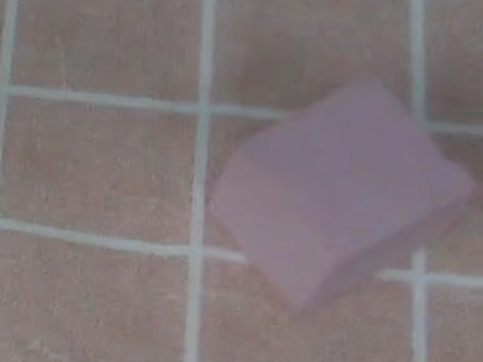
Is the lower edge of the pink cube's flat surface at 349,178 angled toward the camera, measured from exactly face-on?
Yes.
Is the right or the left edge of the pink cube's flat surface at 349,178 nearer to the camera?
Left.
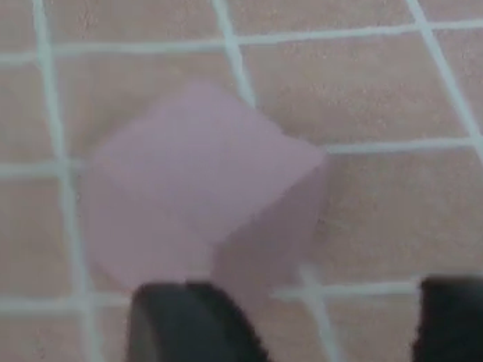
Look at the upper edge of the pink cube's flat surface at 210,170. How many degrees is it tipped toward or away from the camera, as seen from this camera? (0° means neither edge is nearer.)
Away by 41 deg.
